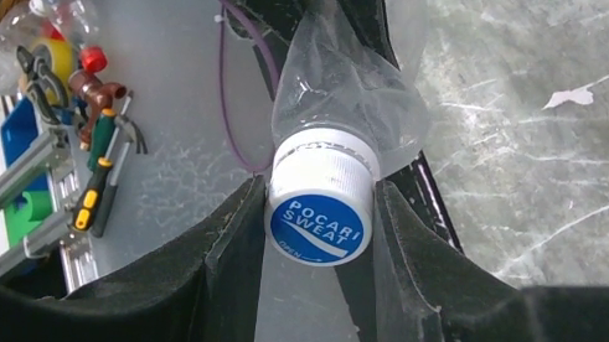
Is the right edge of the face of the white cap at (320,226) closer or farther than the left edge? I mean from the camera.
closer
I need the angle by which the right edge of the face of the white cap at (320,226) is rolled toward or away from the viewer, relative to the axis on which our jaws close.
5 degrees toward the viewer
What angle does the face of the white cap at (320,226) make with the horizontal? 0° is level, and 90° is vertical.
39 degrees
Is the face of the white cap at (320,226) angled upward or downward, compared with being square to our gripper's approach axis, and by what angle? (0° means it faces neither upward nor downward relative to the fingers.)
27 degrees upward
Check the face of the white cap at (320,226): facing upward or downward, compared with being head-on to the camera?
downward
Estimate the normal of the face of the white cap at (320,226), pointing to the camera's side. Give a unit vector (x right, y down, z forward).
[-0.15, 0.46, -0.87]
